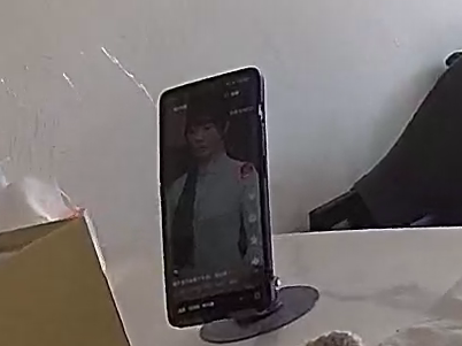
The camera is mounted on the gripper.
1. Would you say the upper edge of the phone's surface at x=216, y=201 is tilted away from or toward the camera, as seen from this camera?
Away
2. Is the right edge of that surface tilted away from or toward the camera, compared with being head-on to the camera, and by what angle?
27 degrees toward
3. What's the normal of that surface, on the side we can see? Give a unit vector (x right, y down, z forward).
x=-0.42, y=-0.21, z=-0.88
